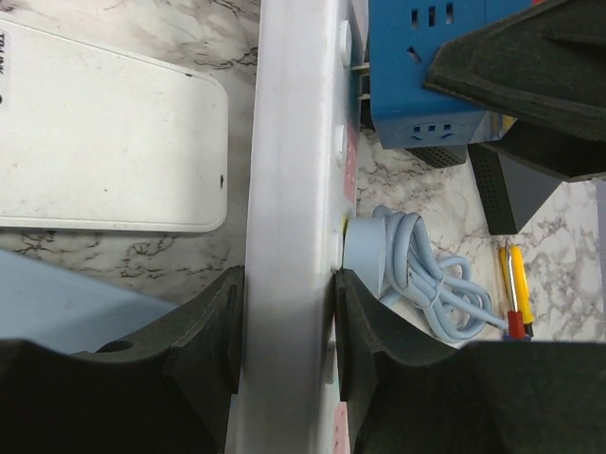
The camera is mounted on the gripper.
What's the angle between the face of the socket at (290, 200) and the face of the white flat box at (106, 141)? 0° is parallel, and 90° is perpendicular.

48°

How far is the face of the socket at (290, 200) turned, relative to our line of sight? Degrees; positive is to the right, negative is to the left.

-12

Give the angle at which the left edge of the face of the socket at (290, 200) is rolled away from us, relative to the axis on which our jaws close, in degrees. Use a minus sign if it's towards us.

9

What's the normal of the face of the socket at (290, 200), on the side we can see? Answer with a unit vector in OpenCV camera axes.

(-0.17, -0.03, -0.99)

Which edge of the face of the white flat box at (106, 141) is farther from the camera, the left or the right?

the right edge

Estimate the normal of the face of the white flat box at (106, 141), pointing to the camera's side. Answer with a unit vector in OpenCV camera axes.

(0.62, -0.06, -0.78)

